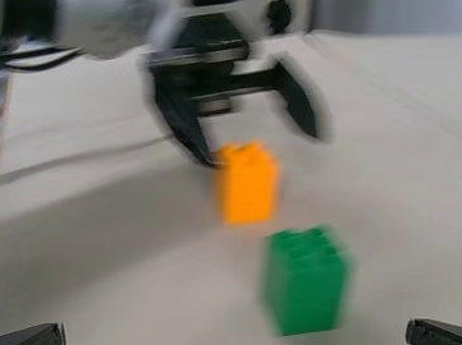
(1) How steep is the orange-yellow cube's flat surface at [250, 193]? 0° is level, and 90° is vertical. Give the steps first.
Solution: Normal (right, down, forward): (0.25, 0.37, -0.89)
Up: (0.04, -0.90, -0.43)
Result: 86 degrees
